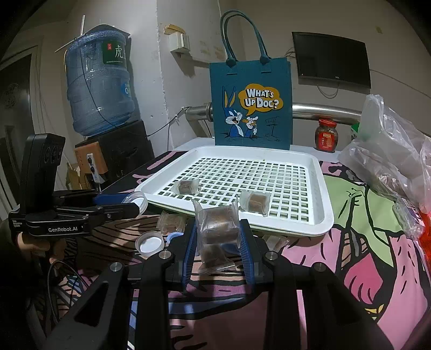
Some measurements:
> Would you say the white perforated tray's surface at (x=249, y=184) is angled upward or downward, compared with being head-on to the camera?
up
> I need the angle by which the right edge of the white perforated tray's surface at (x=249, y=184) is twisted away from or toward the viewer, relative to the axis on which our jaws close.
6° toward
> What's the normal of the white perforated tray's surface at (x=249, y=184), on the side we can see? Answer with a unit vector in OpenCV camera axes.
[-0.10, -0.89, -0.45]
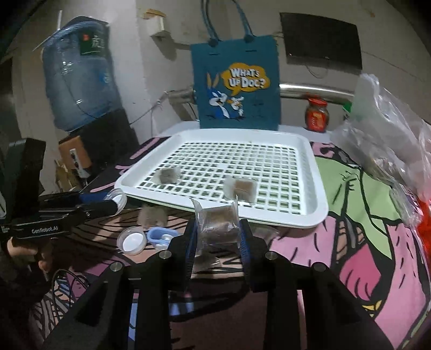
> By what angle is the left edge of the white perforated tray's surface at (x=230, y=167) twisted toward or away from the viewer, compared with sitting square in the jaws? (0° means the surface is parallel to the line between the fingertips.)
7° away
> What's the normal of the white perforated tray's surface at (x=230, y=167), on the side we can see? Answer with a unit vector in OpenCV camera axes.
[-0.12, -0.83, -0.55]
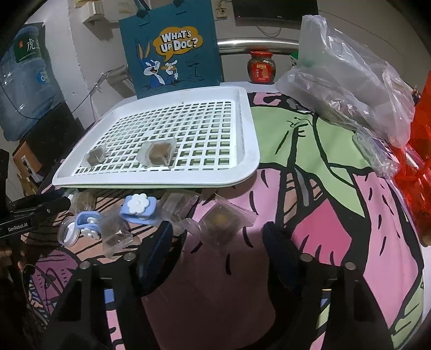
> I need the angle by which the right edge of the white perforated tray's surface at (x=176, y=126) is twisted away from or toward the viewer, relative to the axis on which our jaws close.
7° toward
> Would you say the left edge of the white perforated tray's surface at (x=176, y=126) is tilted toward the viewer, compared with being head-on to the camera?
nope
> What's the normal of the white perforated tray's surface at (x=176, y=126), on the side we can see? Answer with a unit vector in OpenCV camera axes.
[-0.12, -0.69, -0.71]
